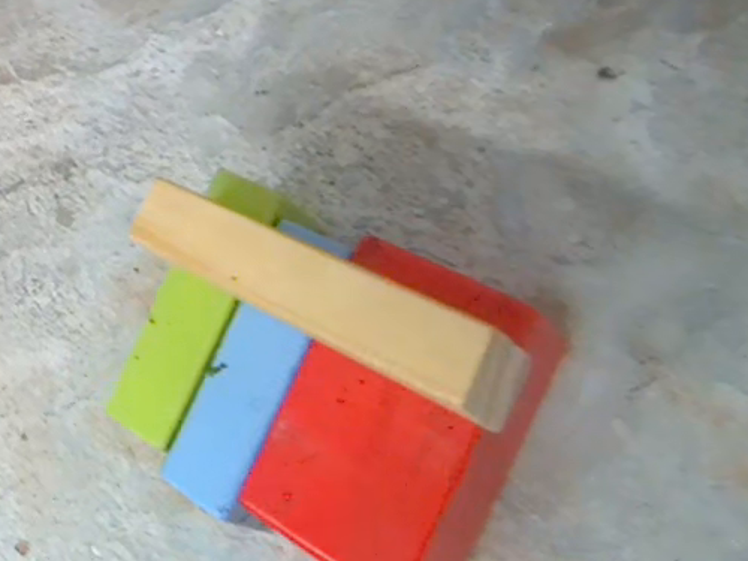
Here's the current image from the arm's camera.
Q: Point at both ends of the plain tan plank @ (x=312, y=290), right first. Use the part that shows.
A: (x=518, y=396) and (x=143, y=204)
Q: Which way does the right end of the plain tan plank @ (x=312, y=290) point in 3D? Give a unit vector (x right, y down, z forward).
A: [0.87, 0.39, -0.29]
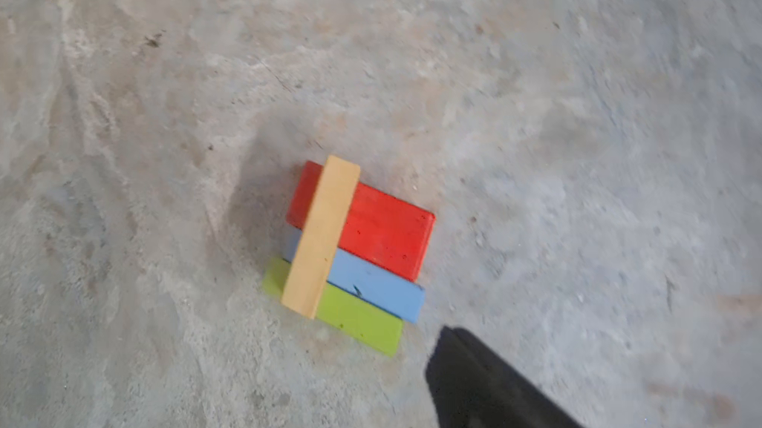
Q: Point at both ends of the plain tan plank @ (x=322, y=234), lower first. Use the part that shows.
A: (x=297, y=312) and (x=345, y=159)
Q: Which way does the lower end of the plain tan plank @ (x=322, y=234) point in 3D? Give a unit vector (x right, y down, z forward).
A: [-0.33, 0.94, -0.04]
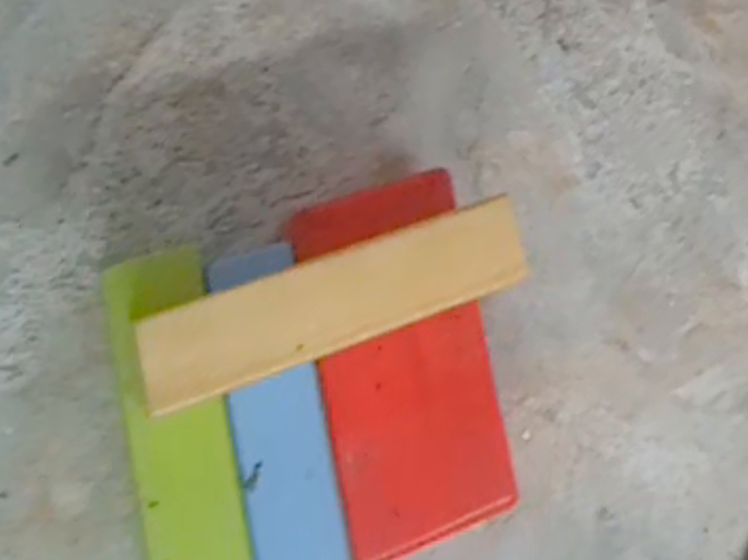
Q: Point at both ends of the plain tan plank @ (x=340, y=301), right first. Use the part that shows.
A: (x=519, y=232) and (x=142, y=376)
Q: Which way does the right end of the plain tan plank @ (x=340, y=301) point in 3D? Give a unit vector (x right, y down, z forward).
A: [0.94, -0.29, 0.17]
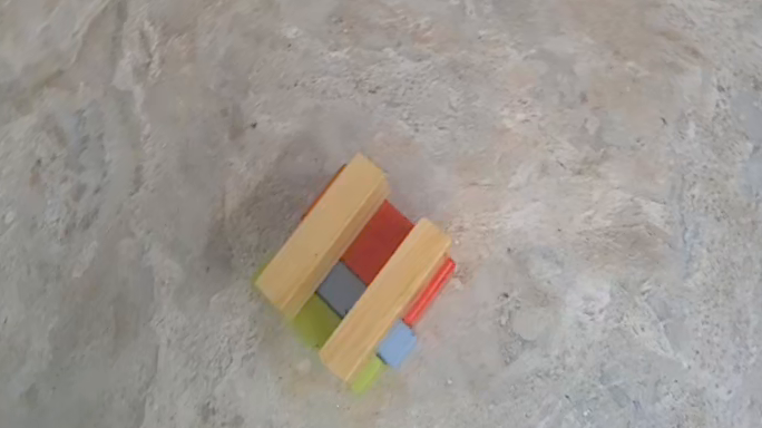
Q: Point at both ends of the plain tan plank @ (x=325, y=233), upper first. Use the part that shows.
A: (x=375, y=164) and (x=272, y=305)
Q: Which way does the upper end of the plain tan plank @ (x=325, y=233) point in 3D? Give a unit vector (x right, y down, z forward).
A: [0.61, -0.78, 0.11]
